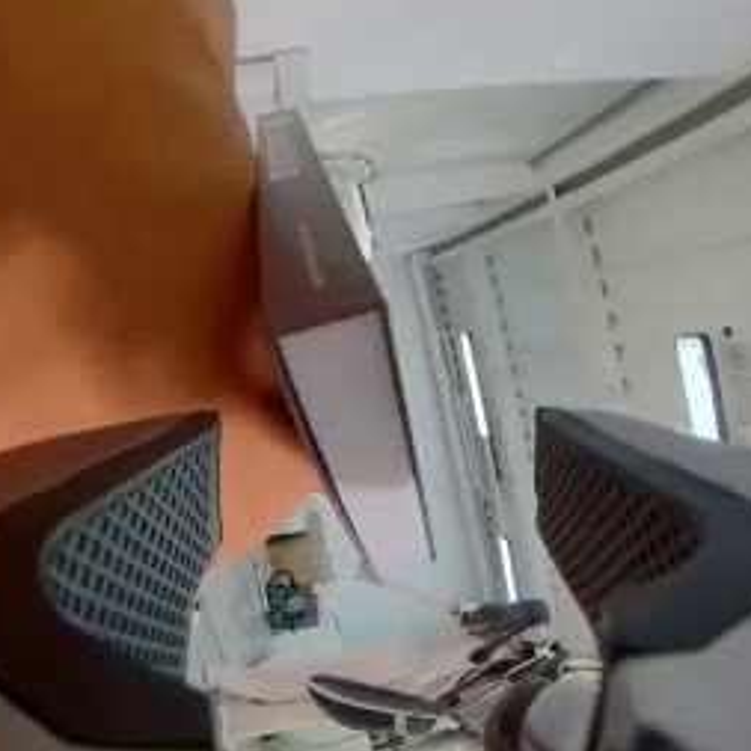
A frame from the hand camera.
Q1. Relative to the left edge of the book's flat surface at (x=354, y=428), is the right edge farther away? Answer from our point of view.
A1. yes

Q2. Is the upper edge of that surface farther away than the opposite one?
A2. no

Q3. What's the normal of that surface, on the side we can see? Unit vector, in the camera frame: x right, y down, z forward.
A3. (0.20, 0.74, -0.64)

